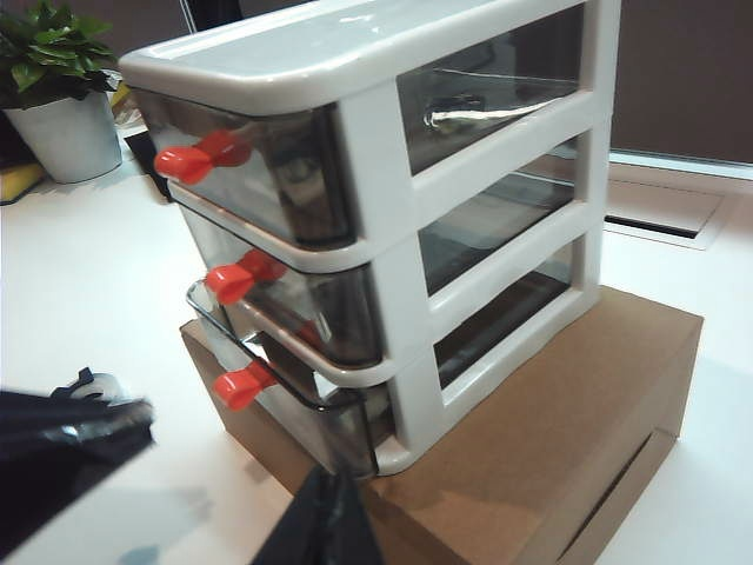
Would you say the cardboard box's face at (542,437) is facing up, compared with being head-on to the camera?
yep
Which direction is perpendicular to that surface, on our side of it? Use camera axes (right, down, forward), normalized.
(-0.16, -0.81, -0.56)
